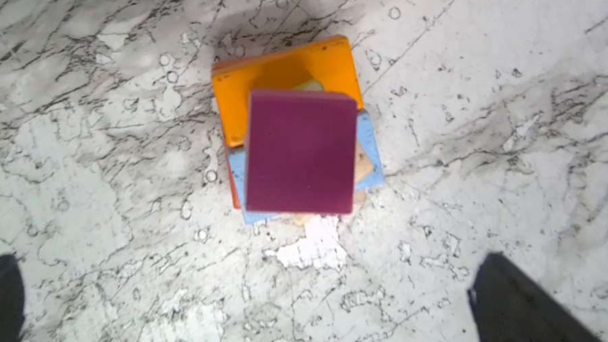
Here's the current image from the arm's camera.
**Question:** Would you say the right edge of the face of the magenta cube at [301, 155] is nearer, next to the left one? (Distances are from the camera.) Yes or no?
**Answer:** no

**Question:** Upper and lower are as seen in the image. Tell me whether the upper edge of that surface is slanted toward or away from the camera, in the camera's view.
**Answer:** toward the camera

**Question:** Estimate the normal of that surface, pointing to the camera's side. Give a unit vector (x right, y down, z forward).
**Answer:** [0.16, 0.30, -0.94]

